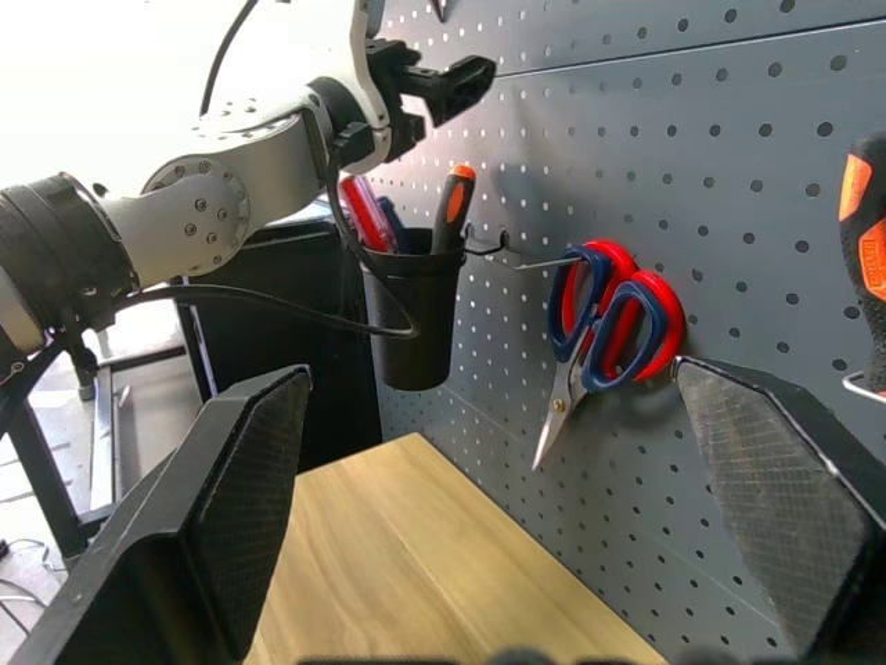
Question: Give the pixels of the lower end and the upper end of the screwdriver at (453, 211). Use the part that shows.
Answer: (440, 255) and (465, 165)

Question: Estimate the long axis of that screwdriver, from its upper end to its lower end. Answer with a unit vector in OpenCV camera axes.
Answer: x=-0.26, y=0.87, z=0.43

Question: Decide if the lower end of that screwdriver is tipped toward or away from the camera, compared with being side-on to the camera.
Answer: Away.

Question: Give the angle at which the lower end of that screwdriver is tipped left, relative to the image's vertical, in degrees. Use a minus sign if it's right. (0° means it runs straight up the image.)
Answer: 15

